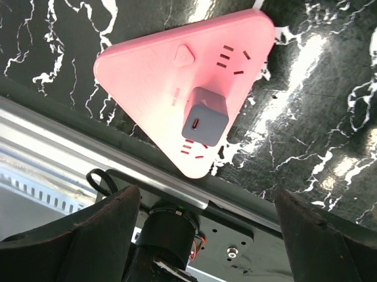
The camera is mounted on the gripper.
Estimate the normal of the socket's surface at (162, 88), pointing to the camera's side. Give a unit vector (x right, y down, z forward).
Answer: [-0.04, 0.54, -0.84]
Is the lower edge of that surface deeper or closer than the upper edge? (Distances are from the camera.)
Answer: deeper
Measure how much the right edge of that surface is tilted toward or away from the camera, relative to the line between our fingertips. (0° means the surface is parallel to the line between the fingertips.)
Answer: 2 degrees away from the camera
